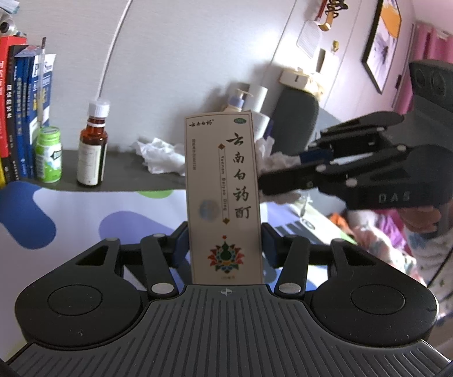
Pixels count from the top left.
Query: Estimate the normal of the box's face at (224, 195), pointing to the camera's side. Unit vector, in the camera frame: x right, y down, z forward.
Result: [-0.07, -0.10, -0.99]
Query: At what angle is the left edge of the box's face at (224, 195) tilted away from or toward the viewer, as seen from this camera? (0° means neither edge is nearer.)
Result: Away by 5°
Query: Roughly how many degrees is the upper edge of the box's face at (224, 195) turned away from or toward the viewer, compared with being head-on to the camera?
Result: Away by 4°
